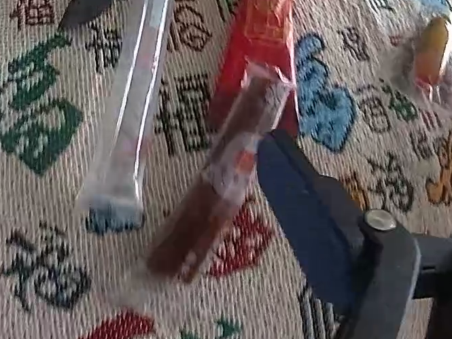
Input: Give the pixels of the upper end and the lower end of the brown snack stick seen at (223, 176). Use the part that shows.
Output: (272, 65) and (166, 281)
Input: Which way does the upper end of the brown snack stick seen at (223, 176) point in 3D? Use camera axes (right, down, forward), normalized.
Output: x=0.41, y=-0.89, z=0.22
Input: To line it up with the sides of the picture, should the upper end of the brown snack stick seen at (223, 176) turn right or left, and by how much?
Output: turn it 26 deg left
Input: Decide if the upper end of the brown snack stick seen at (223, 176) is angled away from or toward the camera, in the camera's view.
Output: away
